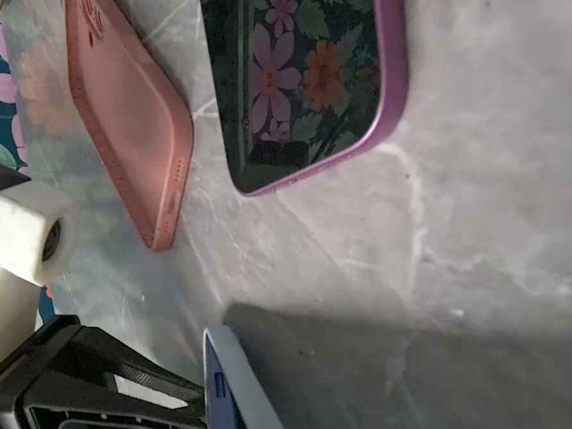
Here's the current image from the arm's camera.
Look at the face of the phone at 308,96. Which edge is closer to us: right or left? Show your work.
Normal (right, down, forward): x=-0.77, y=0.03, z=-0.64
Result: Right.

